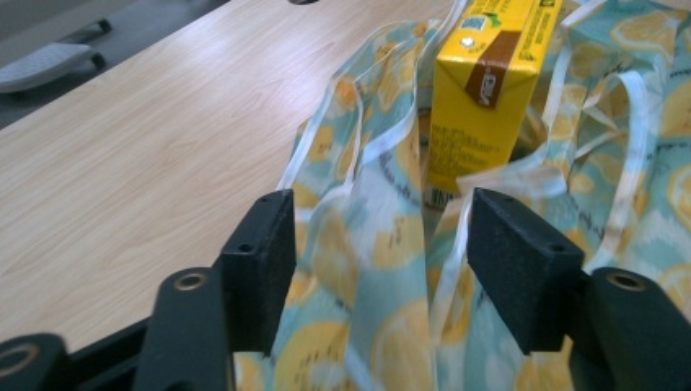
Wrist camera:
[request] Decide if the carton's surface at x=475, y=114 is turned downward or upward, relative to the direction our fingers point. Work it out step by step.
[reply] Normal (right, down, forward): x=-0.46, y=0.72, z=-0.52
Fingers: x=0.00, y=-0.30, z=0.95
Result: downward
